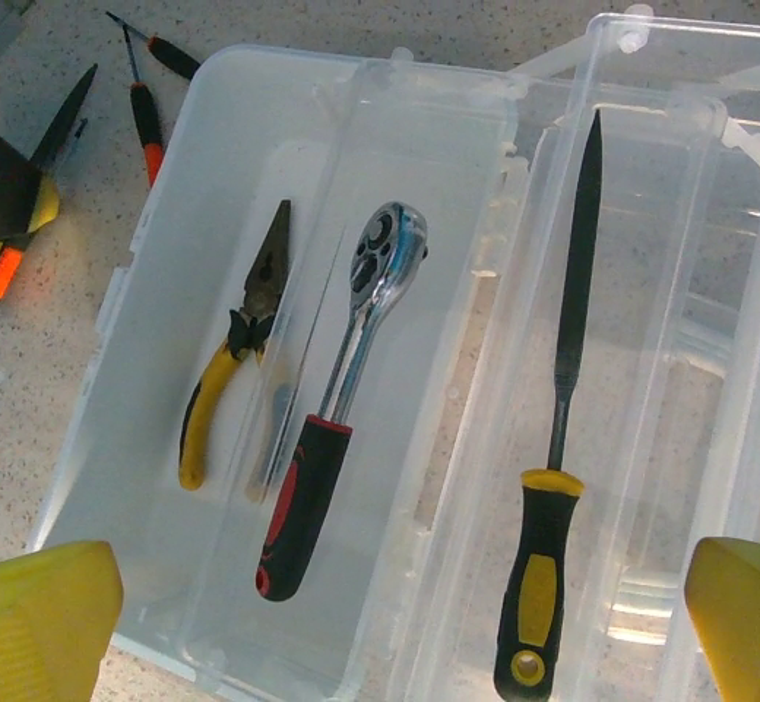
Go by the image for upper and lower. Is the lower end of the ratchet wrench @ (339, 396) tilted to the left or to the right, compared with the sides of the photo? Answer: to the left
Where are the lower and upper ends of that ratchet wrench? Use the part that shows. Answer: (271, 600) and (404, 204)
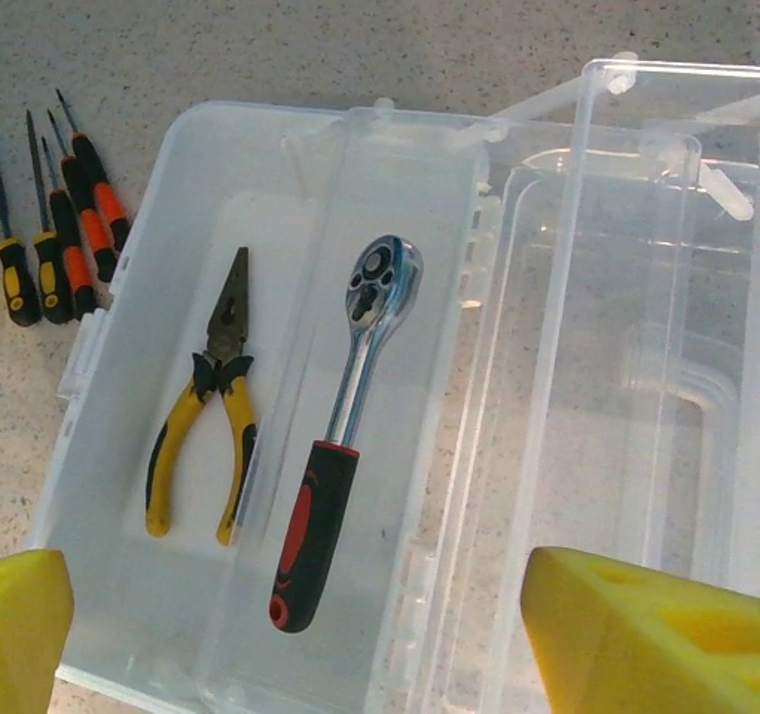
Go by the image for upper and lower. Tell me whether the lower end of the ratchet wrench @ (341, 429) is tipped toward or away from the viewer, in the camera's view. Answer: toward the viewer
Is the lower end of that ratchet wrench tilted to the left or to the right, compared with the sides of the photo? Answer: to the left
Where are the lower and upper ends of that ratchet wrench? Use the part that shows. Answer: (283, 631) and (396, 236)
